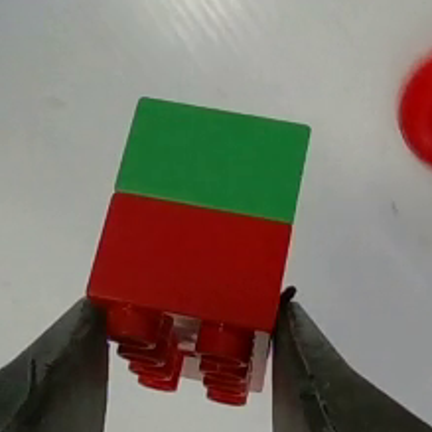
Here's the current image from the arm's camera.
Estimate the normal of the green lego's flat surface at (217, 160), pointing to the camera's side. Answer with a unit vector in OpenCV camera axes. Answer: x=-0.01, y=-0.40, z=-0.91
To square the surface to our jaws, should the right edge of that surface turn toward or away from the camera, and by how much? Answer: 0 deg
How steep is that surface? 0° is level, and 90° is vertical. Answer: 44 deg
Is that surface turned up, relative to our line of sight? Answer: yep
